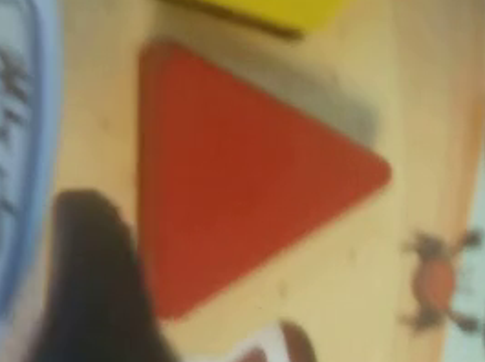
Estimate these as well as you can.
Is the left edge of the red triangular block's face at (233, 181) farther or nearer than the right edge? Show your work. Normal (right, down, forward): x=0.35, y=0.17, z=-0.92
Result: nearer
